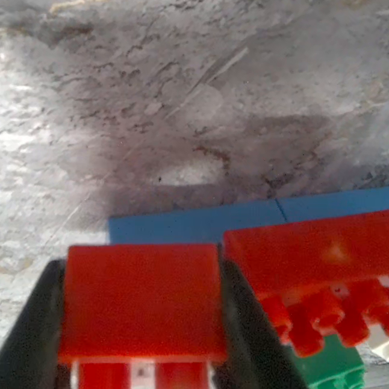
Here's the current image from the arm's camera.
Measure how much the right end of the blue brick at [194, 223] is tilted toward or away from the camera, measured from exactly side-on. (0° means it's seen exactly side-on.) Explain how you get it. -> Ends: right [282, 210]; left [108, 237]
Axis, left to right (right, down, forward): (0.94, -0.13, 0.31)
Result: away by 18 deg
